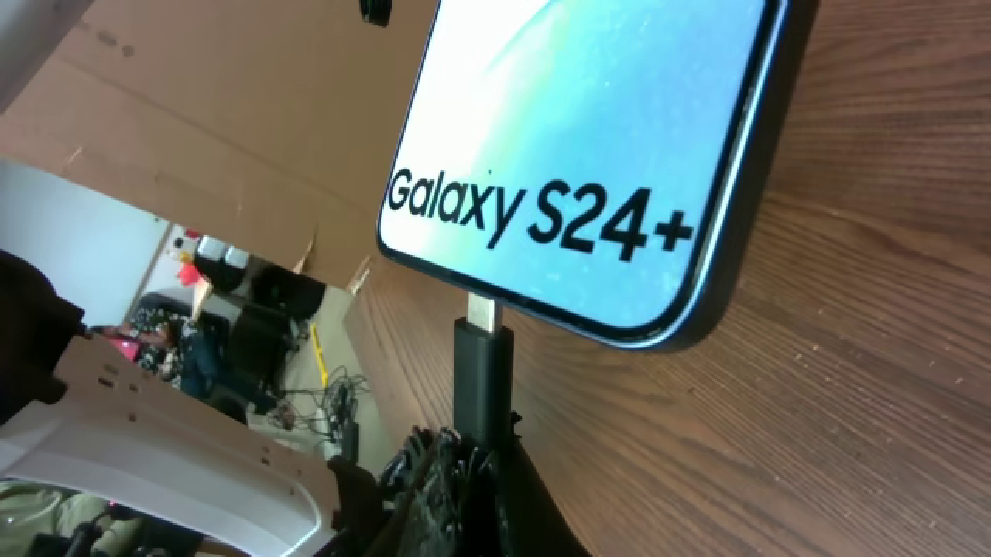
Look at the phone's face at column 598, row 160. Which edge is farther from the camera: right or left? The left edge
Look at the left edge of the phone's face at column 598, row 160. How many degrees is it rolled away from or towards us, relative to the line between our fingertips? 46 degrees away from us
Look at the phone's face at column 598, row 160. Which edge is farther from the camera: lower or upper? The upper edge
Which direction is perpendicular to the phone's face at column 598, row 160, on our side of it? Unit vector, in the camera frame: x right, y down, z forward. x=-0.71, y=-0.20, z=-0.67
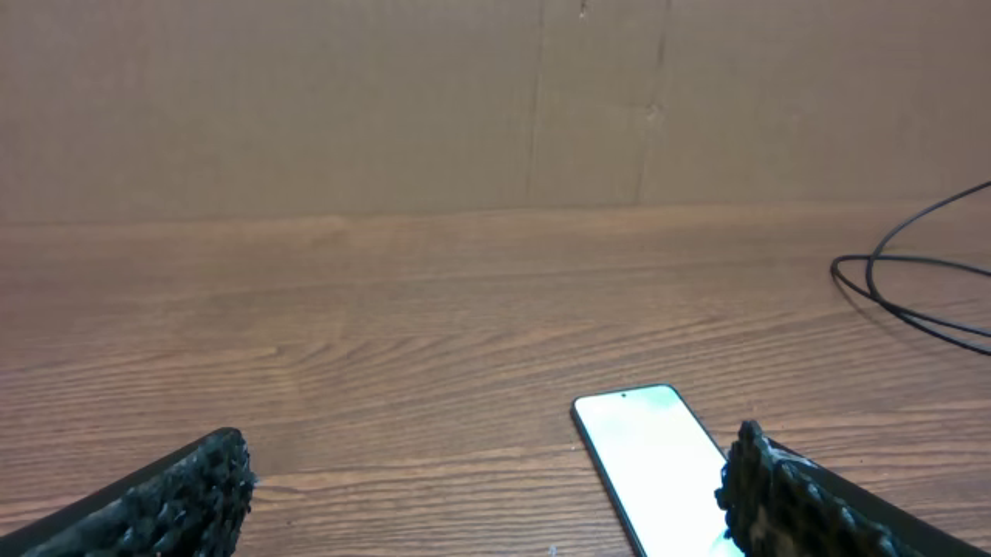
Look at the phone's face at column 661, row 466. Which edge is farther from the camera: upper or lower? The upper edge
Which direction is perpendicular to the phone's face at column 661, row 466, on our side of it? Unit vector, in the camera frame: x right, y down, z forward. x=0.00, y=-0.85, z=-0.52
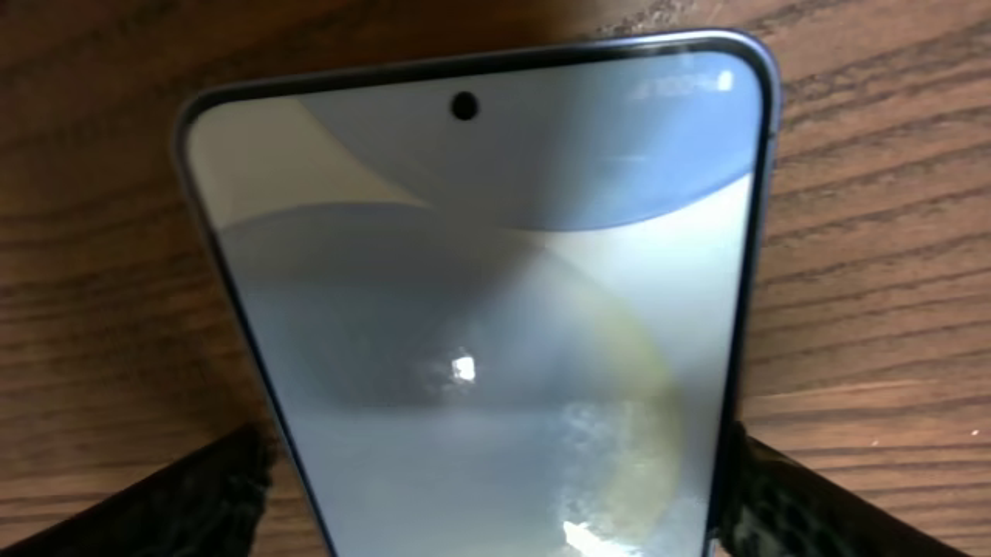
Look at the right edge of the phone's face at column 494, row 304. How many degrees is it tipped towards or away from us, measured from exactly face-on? 5 degrees towards us
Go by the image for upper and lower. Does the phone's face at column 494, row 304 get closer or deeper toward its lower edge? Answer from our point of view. Deeper
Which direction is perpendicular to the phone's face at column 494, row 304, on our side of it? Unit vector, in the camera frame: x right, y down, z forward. x=-0.07, y=0.44, z=-0.89
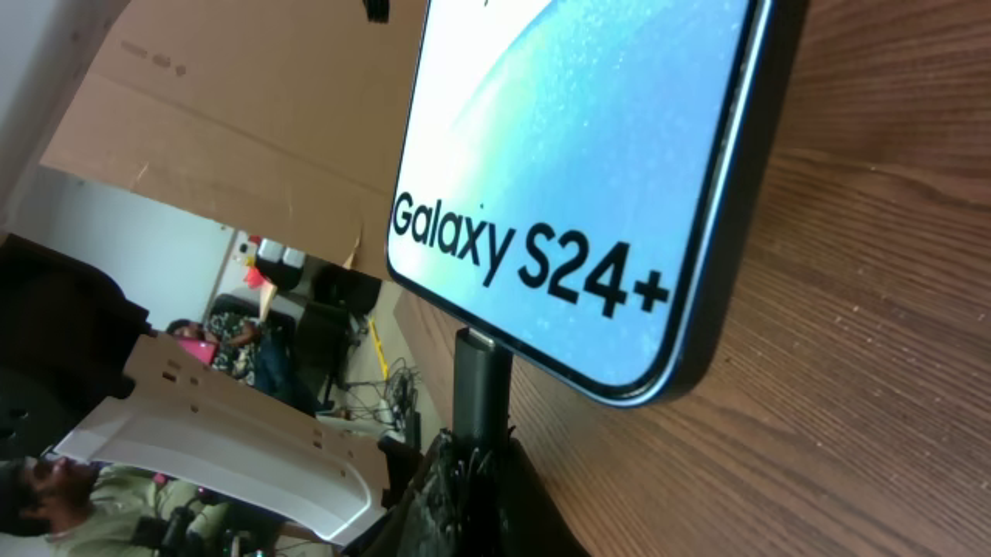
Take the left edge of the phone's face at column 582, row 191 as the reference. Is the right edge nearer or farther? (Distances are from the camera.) Nearer
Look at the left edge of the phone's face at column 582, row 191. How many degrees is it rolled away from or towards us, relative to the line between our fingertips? 51 degrees away from us
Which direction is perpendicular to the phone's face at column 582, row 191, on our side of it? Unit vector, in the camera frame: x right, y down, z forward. x=-0.78, y=-0.09, z=-0.63
